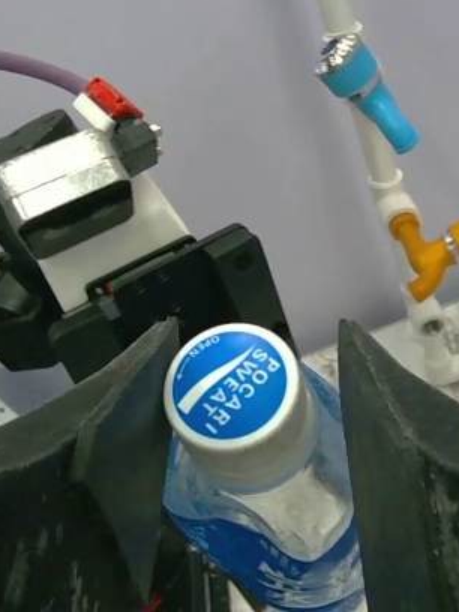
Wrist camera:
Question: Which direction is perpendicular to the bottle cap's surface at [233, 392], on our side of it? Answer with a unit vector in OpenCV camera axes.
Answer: (-0.29, -0.43, -0.86)

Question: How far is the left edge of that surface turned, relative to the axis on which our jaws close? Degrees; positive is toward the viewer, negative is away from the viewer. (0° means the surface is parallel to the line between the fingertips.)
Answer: -11

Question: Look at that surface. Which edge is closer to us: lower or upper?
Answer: lower

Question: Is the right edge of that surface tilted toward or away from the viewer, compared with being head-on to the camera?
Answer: toward

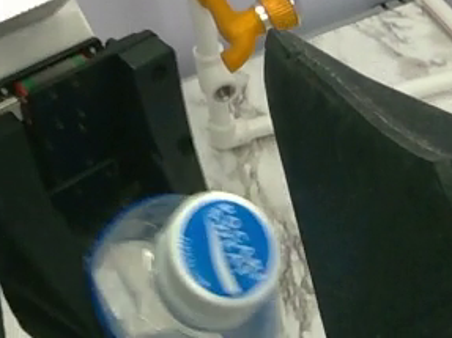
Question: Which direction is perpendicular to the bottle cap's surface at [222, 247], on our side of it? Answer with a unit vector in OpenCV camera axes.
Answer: (0.22, -0.28, -0.94)

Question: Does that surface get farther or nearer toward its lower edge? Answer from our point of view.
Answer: nearer

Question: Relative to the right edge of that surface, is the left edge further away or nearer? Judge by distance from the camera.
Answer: nearer

